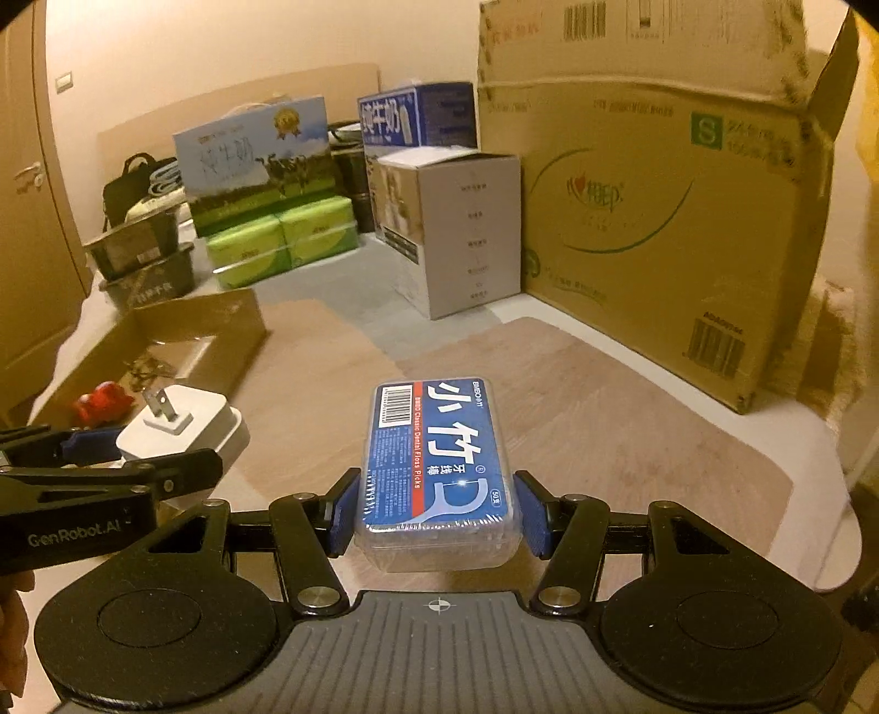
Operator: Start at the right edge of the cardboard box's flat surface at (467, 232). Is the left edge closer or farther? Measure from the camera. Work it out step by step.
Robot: Normal (right, down, forward): (0.45, 0.47, -0.76)
Result: closer
